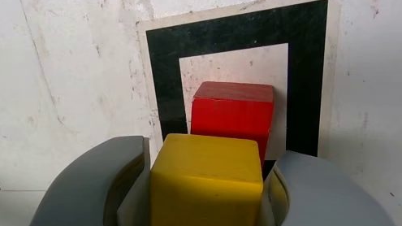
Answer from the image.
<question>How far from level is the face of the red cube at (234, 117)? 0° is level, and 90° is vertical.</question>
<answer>18°.</answer>
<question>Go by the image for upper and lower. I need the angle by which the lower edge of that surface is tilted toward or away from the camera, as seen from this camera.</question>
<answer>1° toward.</answer>
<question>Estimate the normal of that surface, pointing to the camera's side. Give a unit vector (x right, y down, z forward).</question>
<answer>(-0.17, -0.03, -0.98)</answer>
